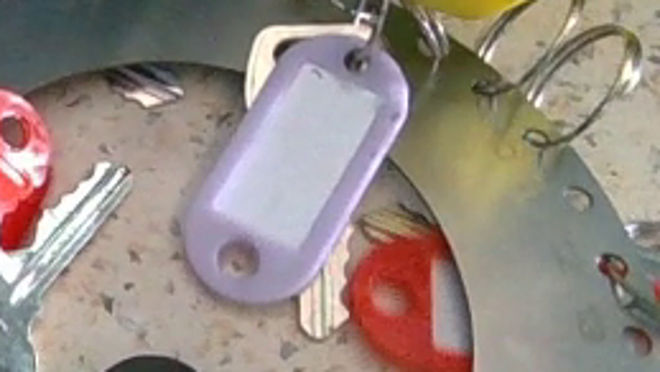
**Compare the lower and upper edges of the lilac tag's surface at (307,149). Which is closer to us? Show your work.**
Normal (right, down, forward): [0.14, -0.36, -0.92]
Result: lower

